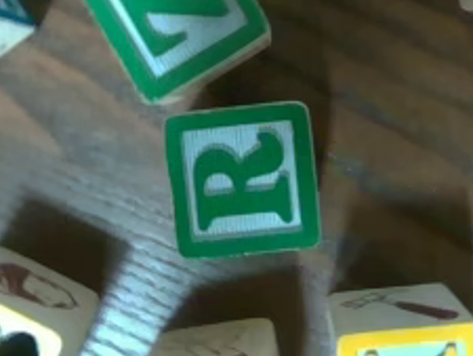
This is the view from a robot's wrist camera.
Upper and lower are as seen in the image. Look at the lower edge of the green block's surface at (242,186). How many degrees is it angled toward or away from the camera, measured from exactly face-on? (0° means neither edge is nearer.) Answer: away by 7 degrees
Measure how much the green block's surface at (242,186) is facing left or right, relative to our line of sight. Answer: left by 3 degrees
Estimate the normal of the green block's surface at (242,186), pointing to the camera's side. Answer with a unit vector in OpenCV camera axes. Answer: (-0.06, 0.11, -0.99)
